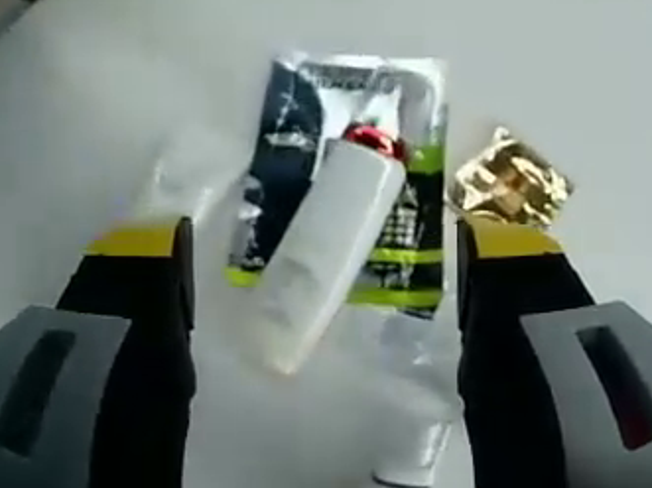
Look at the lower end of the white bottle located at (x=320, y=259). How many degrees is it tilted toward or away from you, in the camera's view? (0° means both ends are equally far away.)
2 deg toward me
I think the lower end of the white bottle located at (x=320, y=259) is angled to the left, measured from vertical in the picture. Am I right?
yes
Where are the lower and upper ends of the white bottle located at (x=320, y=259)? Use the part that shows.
(x=263, y=364) and (x=372, y=149)
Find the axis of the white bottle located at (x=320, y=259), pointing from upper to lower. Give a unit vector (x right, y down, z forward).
[-0.43, 0.90, -0.08]
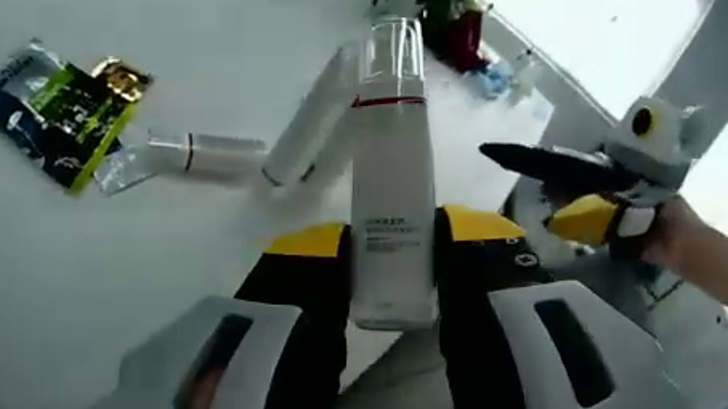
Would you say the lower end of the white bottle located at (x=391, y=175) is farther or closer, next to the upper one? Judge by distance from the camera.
closer
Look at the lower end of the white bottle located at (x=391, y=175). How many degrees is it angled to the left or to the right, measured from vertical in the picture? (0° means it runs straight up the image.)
0 deg
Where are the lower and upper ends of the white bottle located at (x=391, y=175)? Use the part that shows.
(x=391, y=329) and (x=389, y=18)
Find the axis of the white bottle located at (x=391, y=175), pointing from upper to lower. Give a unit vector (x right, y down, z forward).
[-0.02, 0.99, -0.11]
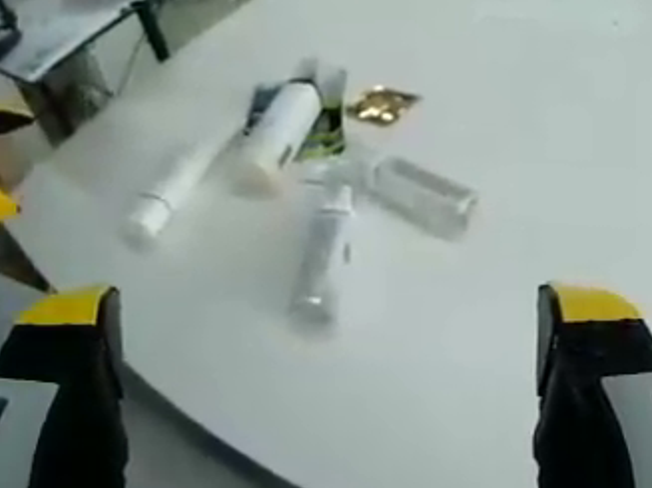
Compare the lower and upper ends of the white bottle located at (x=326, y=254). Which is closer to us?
the lower end
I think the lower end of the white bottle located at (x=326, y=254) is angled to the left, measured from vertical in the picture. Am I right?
yes
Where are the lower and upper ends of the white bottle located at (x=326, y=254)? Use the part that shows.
(x=309, y=324) and (x=342, y=185)
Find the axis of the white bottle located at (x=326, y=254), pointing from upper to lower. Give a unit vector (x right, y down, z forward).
[-0.20, 0.83, -0.53]
